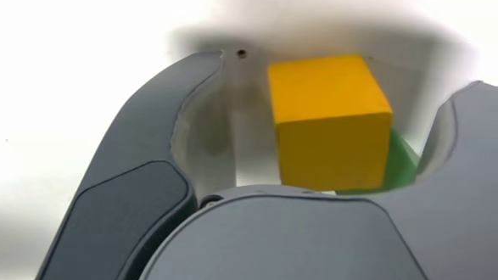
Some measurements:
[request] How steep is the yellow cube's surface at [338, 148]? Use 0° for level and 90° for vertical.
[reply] 9 degrees
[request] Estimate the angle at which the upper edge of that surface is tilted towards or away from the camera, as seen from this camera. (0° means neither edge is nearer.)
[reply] towards by 37 degrees
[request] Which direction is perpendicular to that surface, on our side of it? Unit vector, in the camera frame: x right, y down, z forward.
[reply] (-0.01, 0.58, -0.81)
